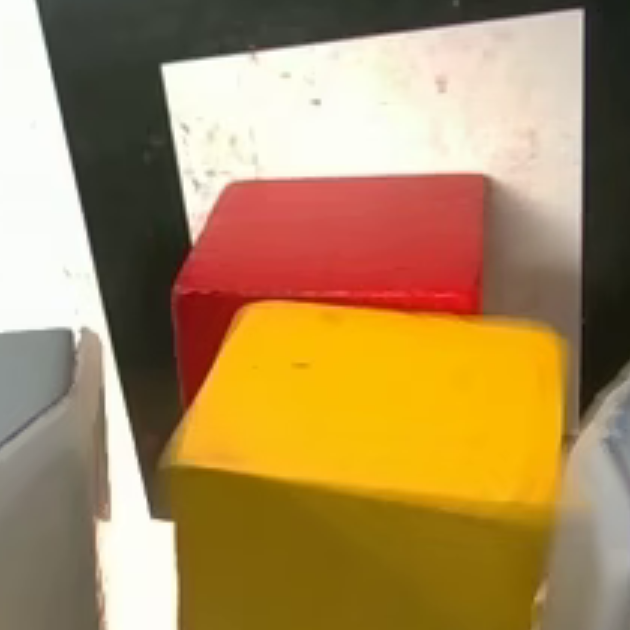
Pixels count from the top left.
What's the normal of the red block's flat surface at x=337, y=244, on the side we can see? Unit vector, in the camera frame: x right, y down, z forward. x=-0.05, y=-0.87, z=-0.49
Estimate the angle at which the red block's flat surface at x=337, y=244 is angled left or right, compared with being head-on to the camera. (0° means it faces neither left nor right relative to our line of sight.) Left by 7 degrees
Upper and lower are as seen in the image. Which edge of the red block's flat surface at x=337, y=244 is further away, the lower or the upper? Upper
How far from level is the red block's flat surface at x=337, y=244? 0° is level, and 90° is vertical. 88 degrees
